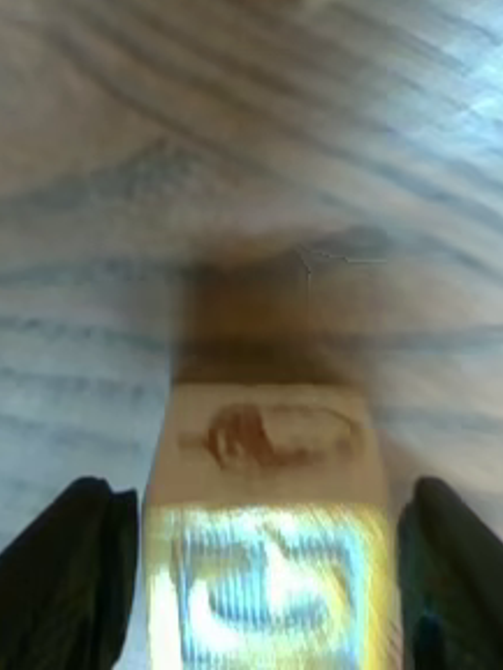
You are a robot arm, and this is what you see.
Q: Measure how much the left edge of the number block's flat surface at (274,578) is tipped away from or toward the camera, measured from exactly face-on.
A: 4 degrees toward
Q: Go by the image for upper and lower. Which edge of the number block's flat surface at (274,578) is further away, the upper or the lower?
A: Lower
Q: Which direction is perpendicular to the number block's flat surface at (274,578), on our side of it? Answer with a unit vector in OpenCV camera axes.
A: [0.03, 0.12, -0.99]
